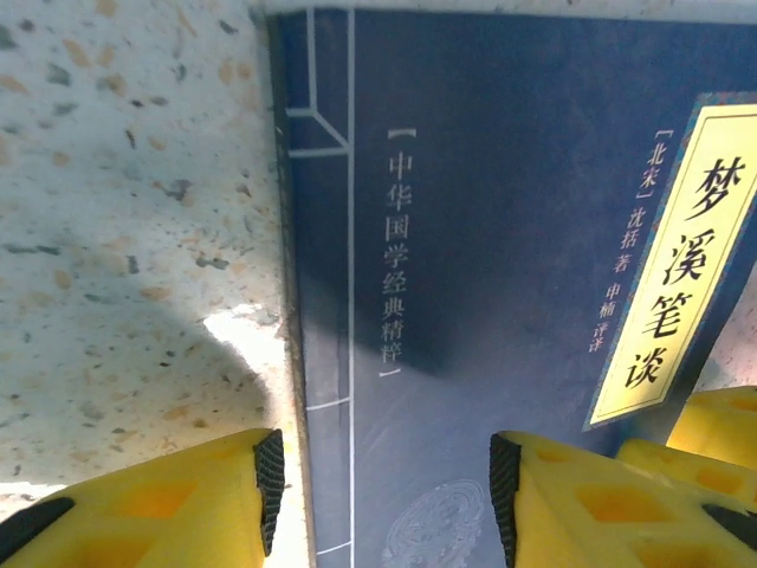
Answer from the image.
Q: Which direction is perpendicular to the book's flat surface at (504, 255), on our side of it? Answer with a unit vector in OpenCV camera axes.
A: x=0.37, y=0.45, z=-0.81
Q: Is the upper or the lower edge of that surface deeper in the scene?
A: Lower
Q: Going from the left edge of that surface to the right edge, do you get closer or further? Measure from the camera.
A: Further
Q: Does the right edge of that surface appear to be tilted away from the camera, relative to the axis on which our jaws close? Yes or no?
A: Yes
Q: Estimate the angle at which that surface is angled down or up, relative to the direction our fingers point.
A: 2° down
